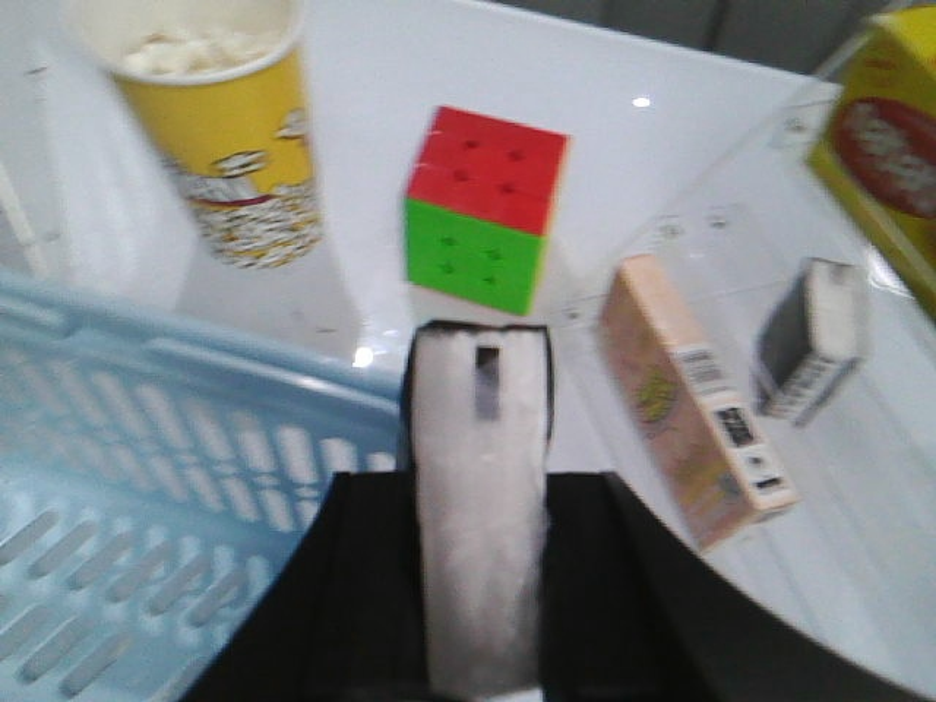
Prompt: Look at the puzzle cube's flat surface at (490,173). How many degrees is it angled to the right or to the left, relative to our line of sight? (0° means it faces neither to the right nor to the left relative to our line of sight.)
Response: 8° to the right

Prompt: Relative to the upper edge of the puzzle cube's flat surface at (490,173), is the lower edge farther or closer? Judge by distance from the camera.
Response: Closer

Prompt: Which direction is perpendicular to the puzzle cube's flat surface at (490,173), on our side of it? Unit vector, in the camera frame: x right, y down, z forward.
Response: [0.08, -0.50, -0.86]

